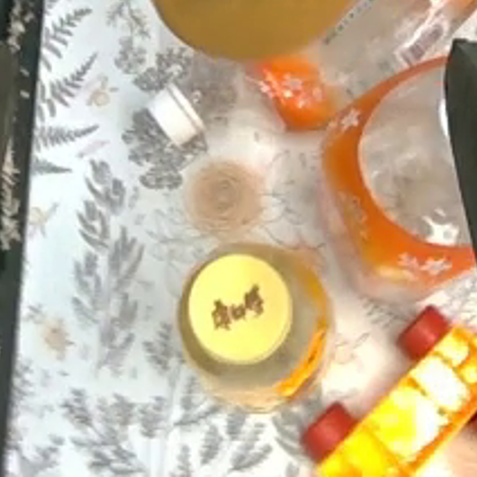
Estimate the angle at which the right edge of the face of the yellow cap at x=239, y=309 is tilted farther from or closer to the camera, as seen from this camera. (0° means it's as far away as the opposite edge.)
4 degrees closer to the camera
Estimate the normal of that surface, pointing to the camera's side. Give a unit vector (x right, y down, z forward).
(-0.07, -0.13, -0.99)
